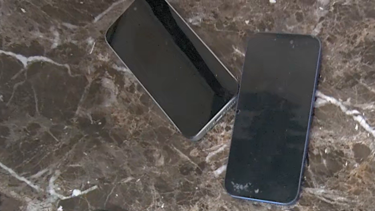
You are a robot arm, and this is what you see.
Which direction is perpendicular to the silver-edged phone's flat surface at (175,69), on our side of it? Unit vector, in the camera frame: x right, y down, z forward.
x=-0.47, y=-0.44, z=-0.76

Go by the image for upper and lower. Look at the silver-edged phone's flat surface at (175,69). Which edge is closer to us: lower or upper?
Lower

